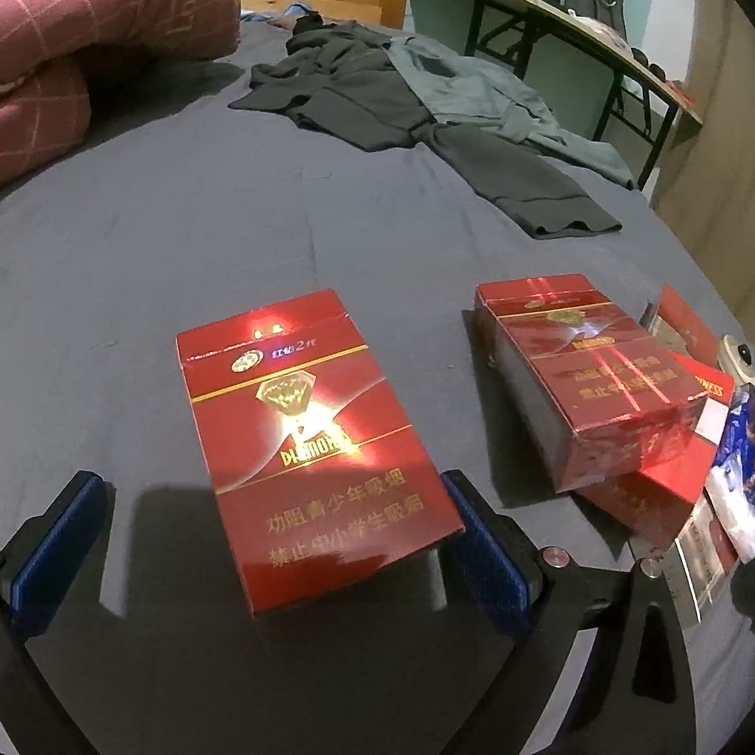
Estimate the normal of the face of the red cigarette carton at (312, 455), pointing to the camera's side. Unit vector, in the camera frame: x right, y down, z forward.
x=0.09, y=-0.60, z=-0.80

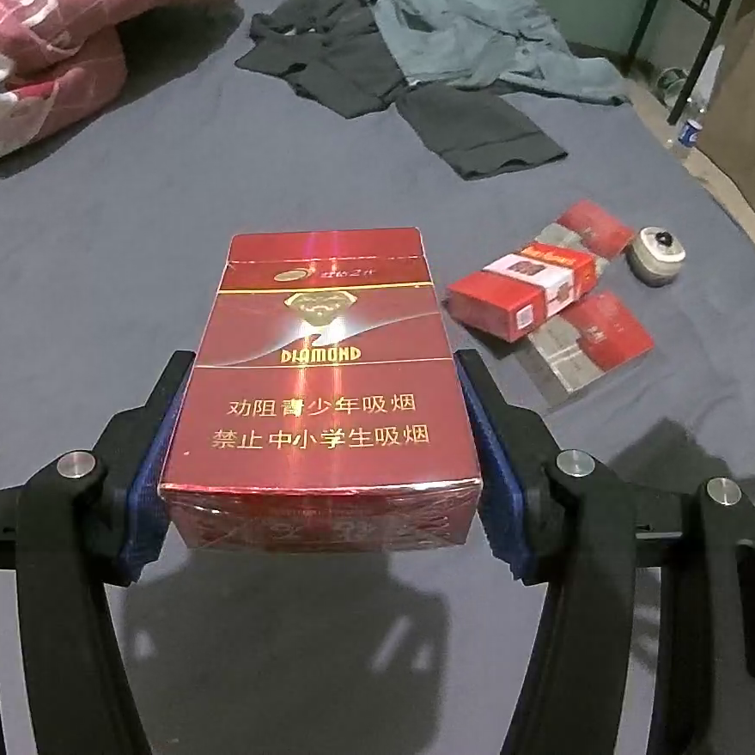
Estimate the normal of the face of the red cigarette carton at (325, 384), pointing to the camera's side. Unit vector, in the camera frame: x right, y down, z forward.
x=-0.01, y=-0.71, z=-0.71

